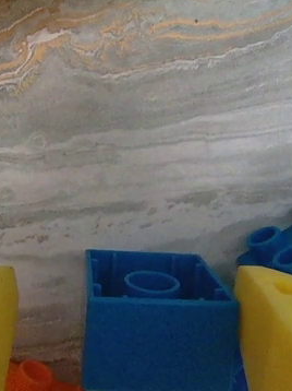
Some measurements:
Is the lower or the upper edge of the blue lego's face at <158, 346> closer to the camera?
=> Upper.
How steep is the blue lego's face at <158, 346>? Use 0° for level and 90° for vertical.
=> 2°.
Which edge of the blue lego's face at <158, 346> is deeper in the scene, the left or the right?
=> Right.
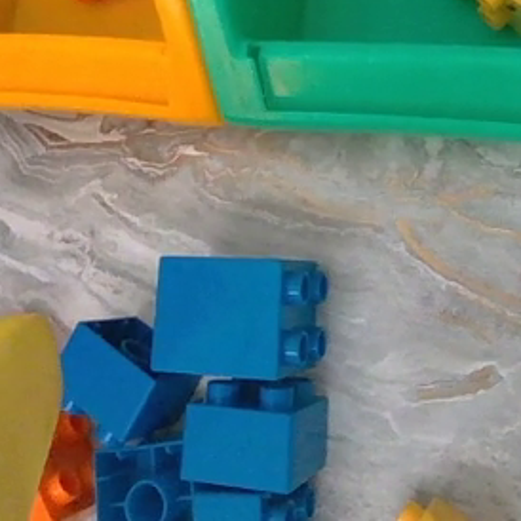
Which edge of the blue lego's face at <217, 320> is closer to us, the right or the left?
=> Right.
